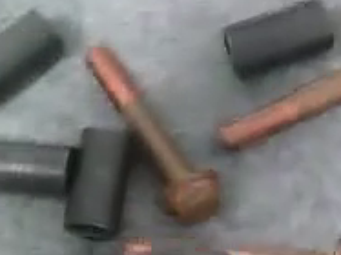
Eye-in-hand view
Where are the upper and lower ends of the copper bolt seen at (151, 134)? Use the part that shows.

(93, 47) and (208, 218)

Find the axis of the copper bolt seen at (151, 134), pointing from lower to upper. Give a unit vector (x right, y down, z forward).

(-0.47, -0.68, 0.56)

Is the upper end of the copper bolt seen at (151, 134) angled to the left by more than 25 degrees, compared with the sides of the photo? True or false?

true

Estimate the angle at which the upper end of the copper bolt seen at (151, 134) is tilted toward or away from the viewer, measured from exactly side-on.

35 degrees away from the viewer

